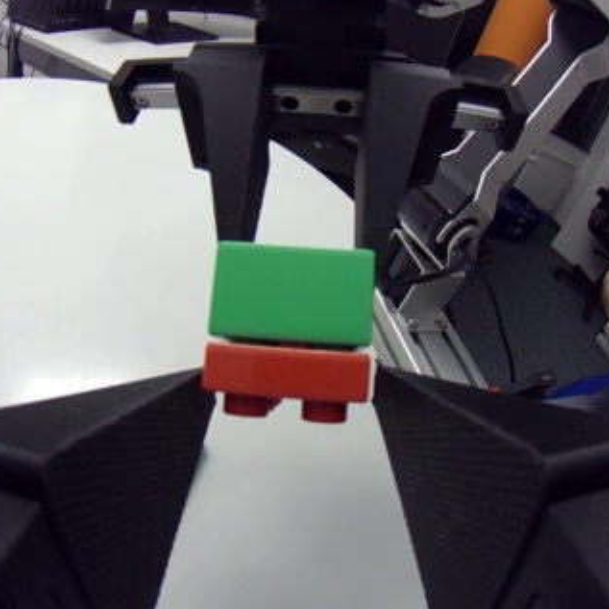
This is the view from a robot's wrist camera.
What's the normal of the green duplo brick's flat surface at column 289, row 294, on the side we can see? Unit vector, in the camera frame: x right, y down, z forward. (-0.01, -0.13, -0.99)
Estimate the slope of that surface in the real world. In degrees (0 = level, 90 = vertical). 44°
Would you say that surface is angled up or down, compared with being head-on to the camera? up
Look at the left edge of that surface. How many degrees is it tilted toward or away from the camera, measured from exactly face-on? away by 3°
